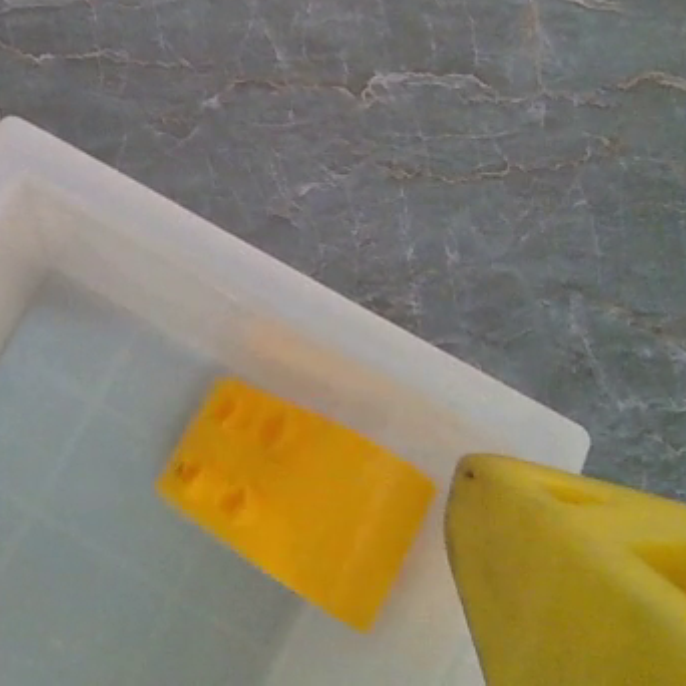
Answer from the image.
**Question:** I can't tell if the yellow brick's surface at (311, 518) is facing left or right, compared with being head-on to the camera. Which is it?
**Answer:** left

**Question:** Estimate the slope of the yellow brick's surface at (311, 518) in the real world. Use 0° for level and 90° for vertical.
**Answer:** 31°

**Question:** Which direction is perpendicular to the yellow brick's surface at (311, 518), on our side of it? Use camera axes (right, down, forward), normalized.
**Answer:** x=-0.25, y=-0.23, z=-0.94

